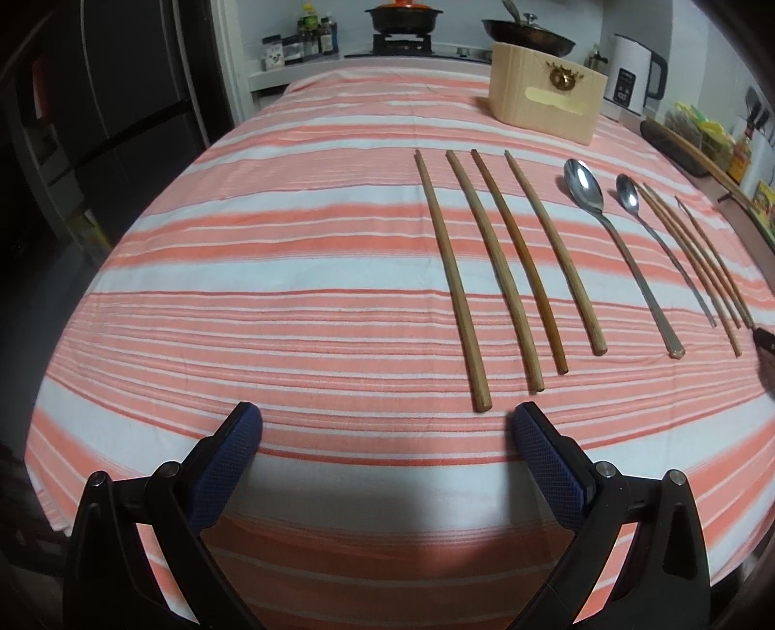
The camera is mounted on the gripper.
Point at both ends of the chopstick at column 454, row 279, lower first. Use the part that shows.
column 482, row 412 and column 415, row 150
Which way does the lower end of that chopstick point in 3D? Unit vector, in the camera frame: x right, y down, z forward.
[0.04, 0.80, -0.60]
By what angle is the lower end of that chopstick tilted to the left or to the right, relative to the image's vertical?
14° to the right.
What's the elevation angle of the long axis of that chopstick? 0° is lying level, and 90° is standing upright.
0°.
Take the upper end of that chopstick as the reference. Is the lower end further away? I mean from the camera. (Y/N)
N
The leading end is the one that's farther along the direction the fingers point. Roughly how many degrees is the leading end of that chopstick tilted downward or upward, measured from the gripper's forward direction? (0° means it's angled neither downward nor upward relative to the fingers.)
39° upward.
